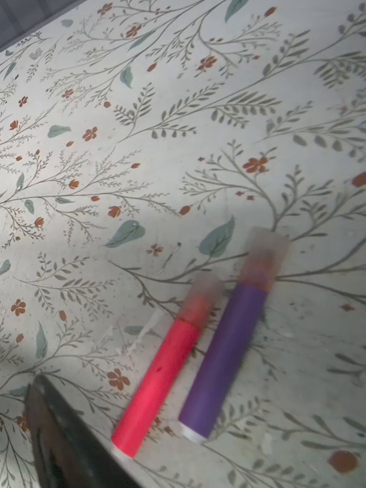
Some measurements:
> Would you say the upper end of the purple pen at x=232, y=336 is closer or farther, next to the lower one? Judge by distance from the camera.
farther
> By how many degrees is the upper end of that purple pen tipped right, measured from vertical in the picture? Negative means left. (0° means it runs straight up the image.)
23
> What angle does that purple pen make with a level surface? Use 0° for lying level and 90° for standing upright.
2 degrees
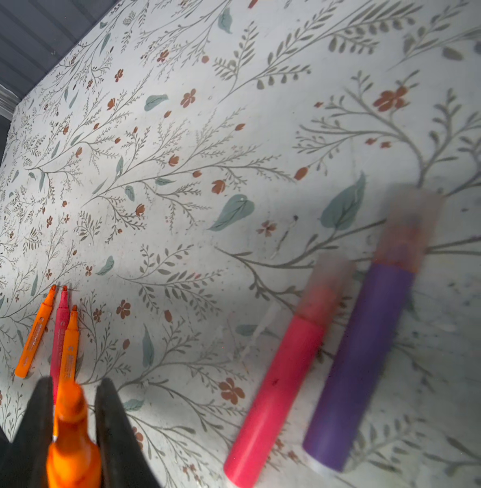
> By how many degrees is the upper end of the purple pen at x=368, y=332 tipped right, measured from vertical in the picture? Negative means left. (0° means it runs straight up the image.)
17
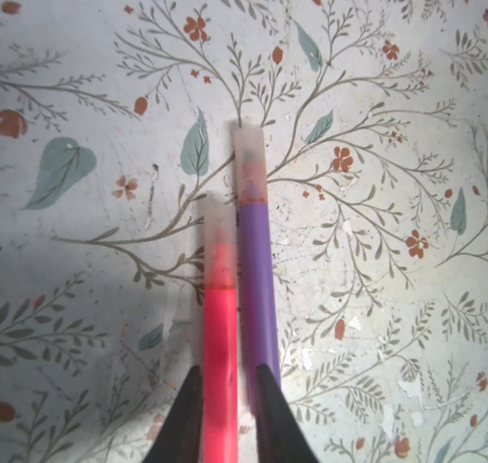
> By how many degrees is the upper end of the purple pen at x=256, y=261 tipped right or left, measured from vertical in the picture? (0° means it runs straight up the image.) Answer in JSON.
{"direction": "left", "degrees": 4}
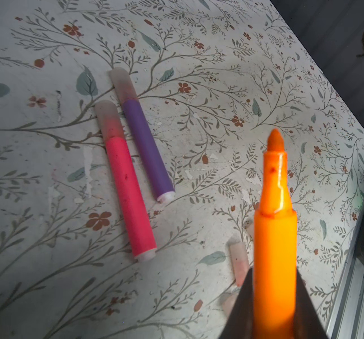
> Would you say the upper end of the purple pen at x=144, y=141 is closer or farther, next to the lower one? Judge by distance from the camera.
farther
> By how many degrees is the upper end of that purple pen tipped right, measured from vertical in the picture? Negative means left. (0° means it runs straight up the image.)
-21
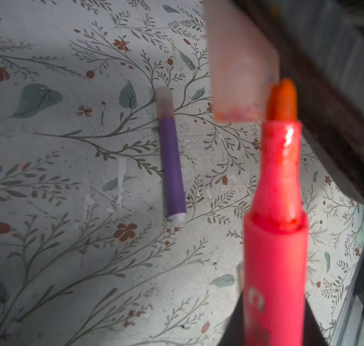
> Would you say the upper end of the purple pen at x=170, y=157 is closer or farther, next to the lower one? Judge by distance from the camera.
farther
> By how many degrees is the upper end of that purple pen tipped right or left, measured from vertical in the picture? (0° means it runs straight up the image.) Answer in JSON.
{"direction": "left", "degrees": 6}
